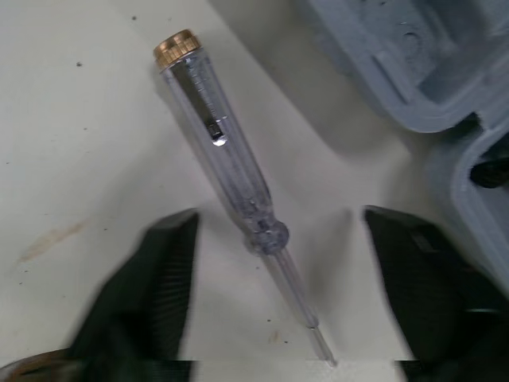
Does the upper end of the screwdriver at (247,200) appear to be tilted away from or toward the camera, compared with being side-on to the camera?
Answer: Toward.
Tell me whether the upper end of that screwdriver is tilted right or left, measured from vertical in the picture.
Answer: Left.
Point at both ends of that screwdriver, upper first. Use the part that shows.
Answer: (167,37) and (329,365)
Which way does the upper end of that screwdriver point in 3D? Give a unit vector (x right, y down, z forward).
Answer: (-0.40, -0.84, -0.36)
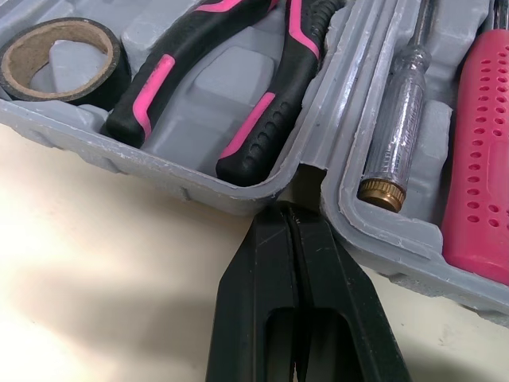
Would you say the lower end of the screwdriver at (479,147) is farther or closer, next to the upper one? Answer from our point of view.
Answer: Closer.
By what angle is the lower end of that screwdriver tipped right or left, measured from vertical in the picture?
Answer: Left by 5 degrees.
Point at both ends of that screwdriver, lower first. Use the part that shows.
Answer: (469,277) and (491,1)
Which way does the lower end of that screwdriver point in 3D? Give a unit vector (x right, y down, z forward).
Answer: (-0.38, 0.81, -0.44)
